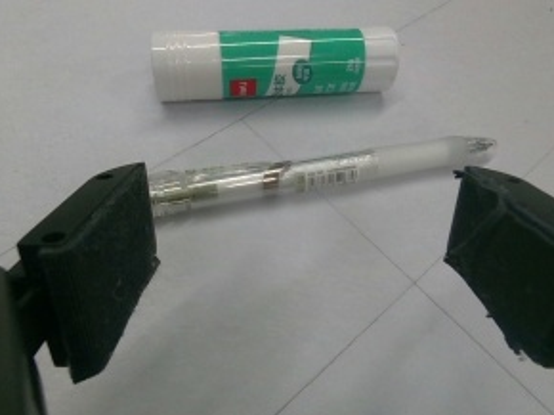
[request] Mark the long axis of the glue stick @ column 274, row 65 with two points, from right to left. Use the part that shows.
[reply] column 397, row 57 and column 153, row 73
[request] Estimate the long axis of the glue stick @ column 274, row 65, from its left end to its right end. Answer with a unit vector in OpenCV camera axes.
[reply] [0.99, -0.10, 0.11]
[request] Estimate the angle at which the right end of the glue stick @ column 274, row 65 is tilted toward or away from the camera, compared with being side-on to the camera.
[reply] 8 degrees away.
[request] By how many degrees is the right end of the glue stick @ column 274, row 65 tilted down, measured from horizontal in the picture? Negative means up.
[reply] -4
